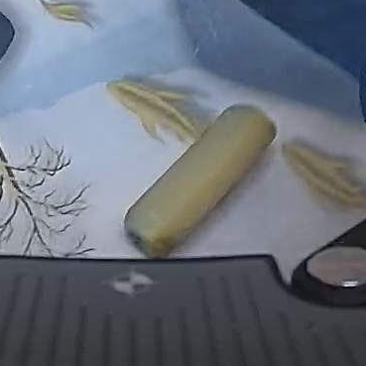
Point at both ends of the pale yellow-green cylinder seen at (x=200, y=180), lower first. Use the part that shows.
(x=137, y=247) and (x=261, y=110)
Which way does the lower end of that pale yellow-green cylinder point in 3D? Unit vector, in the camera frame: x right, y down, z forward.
x=-0.63, y=0.71, z=-0.33
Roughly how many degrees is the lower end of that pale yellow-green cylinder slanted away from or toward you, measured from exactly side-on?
Toward by 21°
